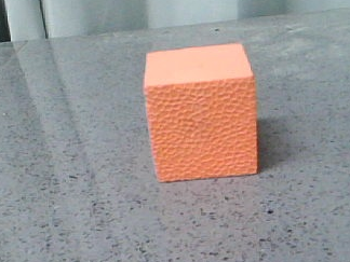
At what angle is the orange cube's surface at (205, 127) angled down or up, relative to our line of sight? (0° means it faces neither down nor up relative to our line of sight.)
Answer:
down by 28 degrees
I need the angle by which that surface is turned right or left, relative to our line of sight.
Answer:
0 degrees
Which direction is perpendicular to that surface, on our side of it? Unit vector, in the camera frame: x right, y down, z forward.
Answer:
x=-0.05, y=0.47, z=-0.88
